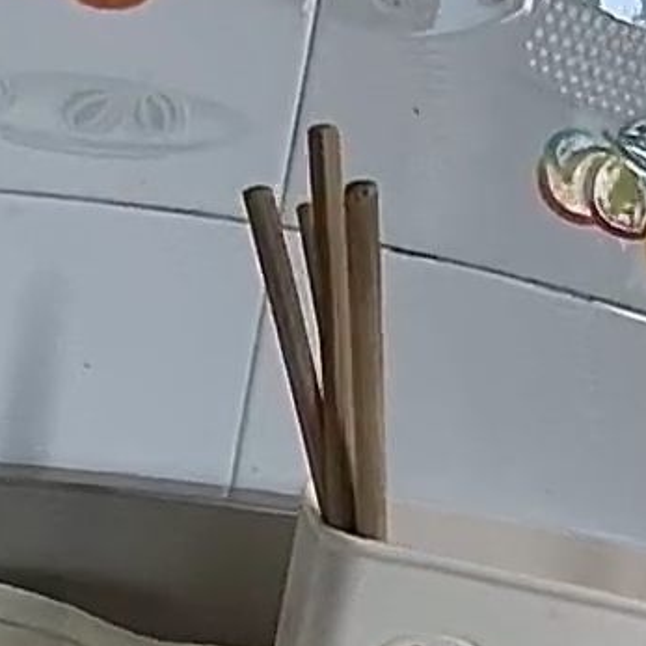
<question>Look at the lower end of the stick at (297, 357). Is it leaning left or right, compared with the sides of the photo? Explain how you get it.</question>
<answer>Ends: lower (333, 530); upper (257, 186)
Result: Right.</answer>
